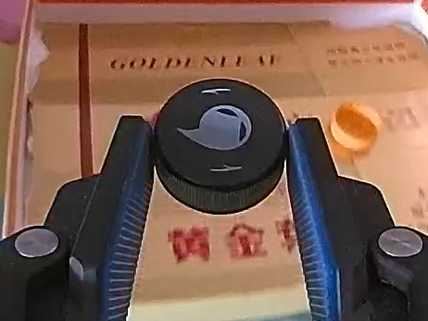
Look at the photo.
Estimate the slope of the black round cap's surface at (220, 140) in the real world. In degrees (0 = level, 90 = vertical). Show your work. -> Normal (right, down, forward): [0.01, -0.46, -0.89]
Up: [0.13, -0.64, -0.76]
Result: 14 degrees
